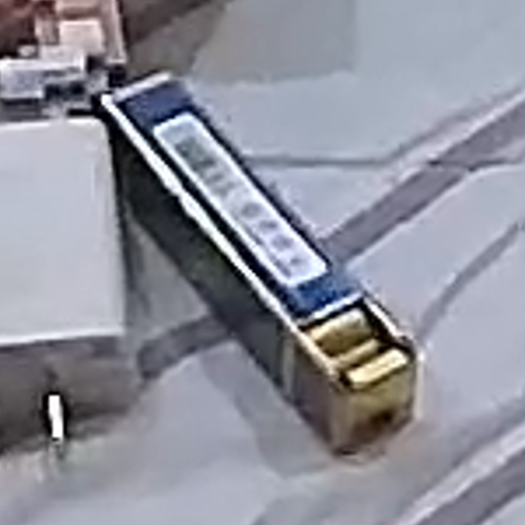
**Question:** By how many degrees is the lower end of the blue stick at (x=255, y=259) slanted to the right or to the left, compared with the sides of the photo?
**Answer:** 38 degrees right

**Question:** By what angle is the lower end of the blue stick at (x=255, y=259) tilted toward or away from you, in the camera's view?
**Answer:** 30 degrees toward

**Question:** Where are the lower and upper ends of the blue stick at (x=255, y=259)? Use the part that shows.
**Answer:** (x=392, y=433) and (x=120, y=83)

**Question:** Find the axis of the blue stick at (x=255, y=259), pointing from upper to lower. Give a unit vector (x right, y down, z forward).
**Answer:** [0.52, 0.70, -0.49]

